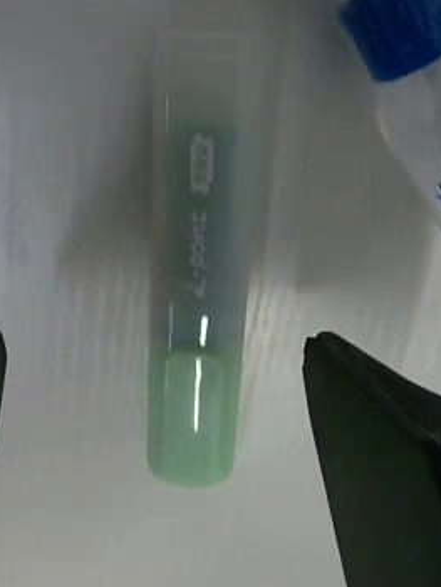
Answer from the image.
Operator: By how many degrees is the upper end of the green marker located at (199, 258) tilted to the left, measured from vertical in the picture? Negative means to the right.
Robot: -2
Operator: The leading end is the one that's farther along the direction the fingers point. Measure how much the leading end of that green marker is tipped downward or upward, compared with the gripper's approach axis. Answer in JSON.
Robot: {"direction": "up", "degrees": 61}
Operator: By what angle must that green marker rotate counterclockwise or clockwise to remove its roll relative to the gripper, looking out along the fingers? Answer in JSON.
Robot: {"turn": "CCW", "degrees": 1}
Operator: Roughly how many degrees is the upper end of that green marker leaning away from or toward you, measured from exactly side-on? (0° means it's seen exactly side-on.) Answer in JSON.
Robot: {"direction": "toward", "degrees": 23}
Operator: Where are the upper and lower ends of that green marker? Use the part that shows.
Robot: (206, 33) and (191, 486)
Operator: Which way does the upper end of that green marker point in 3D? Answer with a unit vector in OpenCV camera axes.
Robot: (0.04, -0.92, -0.40)
